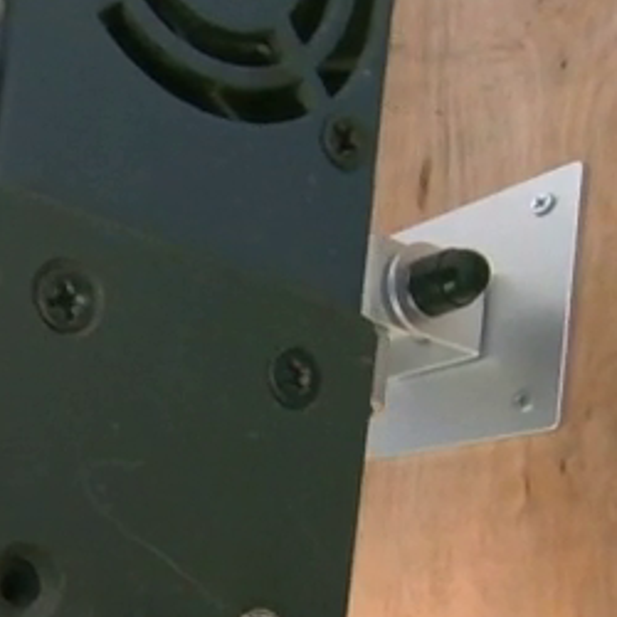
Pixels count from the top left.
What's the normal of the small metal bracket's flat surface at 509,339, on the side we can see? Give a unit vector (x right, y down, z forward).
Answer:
[-0.68, -0.31, -0.66]
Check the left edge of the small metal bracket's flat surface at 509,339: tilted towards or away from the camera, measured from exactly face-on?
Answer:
away
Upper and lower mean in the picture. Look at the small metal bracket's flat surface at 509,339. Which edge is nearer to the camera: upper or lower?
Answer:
lower
